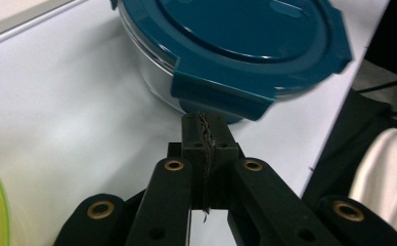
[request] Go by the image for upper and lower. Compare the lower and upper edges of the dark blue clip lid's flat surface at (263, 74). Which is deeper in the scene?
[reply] Upper
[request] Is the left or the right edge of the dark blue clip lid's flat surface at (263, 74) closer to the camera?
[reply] Left
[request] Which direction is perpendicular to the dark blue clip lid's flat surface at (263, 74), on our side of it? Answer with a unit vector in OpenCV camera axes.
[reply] [0.24, -0.44, -0.86]
